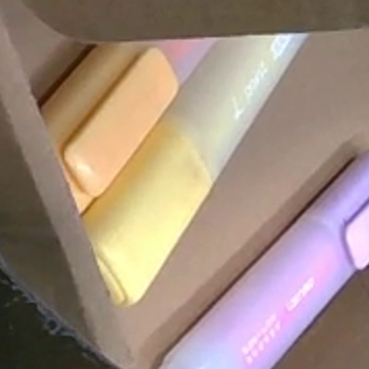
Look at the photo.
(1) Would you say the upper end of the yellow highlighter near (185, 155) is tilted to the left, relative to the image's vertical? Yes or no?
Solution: no
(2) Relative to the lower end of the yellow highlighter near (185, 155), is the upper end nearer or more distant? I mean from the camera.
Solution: more distant
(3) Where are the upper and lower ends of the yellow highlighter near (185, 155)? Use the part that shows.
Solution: (279, 21) and (93, 285)
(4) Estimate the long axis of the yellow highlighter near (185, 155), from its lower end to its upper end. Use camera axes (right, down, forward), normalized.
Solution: [0.46, -0.67, 0.58]
